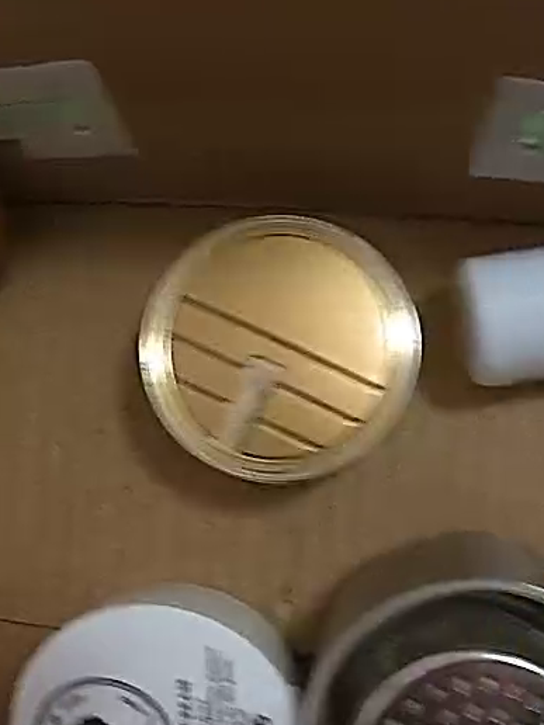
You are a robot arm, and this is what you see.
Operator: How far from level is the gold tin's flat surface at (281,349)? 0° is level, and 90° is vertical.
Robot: 2°.
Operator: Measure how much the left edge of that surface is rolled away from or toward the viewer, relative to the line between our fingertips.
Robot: Away by 7°.
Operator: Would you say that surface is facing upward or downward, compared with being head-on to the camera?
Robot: Up.
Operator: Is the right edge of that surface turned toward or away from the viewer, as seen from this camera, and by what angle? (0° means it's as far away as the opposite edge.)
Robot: Toward by 4°.
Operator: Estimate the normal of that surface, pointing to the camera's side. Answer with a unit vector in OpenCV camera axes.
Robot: [-0.08, -0.15, -0.99]
